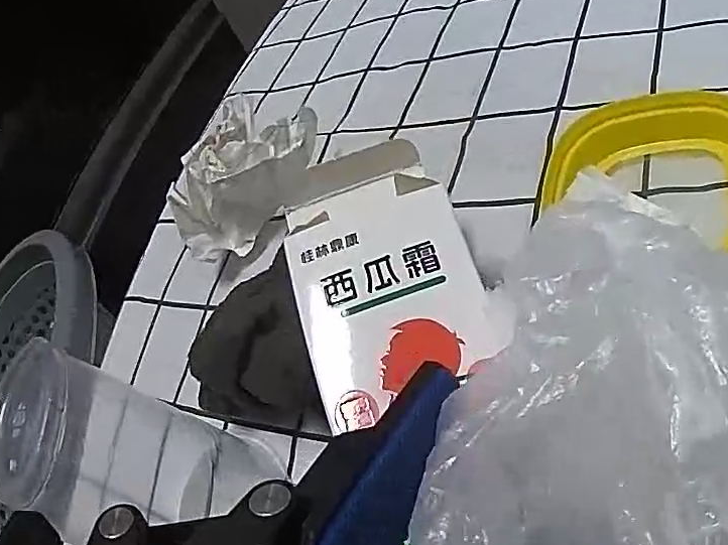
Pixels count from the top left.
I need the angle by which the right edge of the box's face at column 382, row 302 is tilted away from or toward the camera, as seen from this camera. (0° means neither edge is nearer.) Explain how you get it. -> Normal (right, down, forward): x=-0.25, y=-0.40, z=-0.88
Result: toward by 14 deg
